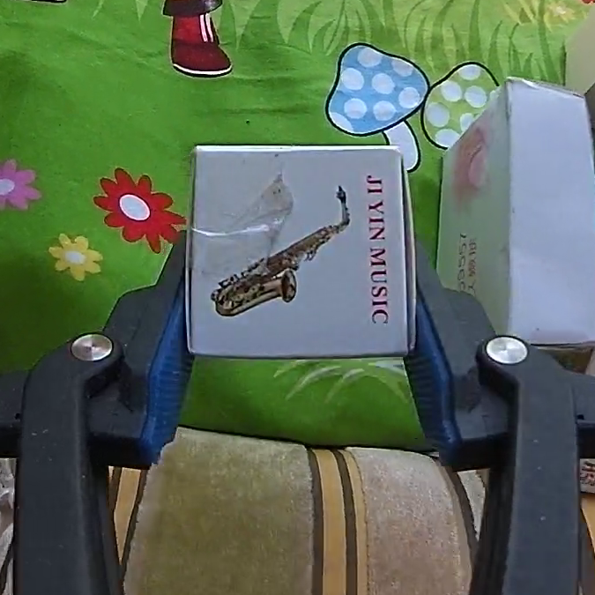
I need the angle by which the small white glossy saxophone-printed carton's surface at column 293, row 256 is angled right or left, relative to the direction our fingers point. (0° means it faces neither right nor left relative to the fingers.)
1° left
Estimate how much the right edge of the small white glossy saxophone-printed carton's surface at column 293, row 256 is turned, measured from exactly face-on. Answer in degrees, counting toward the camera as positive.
0
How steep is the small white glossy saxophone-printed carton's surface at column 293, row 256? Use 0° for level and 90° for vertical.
11°
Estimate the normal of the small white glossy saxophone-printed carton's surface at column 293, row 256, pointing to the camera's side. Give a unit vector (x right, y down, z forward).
(0.01, -0.01, -1.00)
